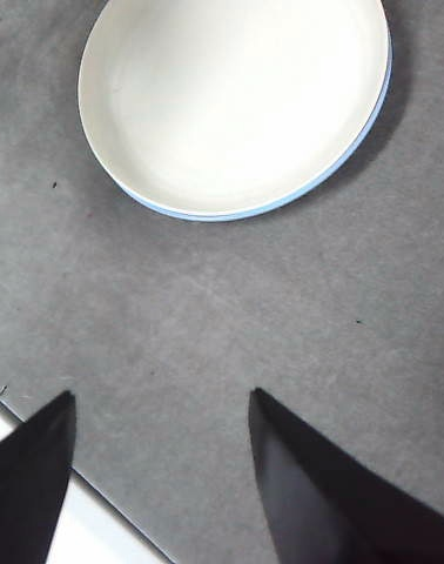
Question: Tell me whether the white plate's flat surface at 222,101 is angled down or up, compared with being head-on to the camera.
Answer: Up

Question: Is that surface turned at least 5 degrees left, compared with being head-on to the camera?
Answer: Yes

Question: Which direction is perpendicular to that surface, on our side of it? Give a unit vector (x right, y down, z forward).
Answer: x=-0.24, y=-0.24, z=-0.94

